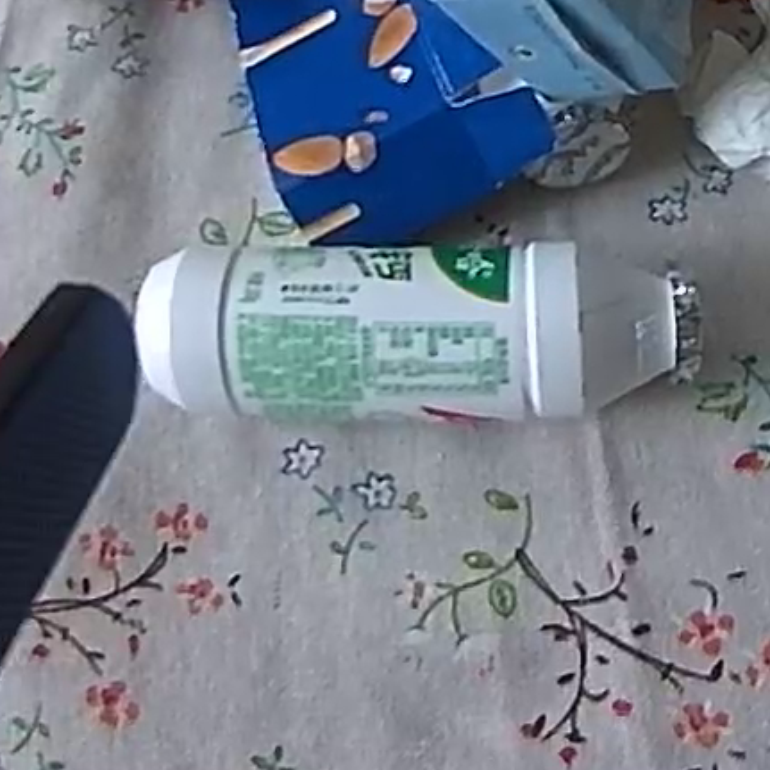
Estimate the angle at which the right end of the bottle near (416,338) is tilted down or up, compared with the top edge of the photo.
0 degrees

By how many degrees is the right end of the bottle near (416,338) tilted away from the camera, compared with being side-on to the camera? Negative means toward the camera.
-8

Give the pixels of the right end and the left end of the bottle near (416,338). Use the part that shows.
(697,328) and (136,332)

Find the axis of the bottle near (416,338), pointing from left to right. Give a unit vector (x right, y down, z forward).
x=0.99, y=-0.01, z=-0.16

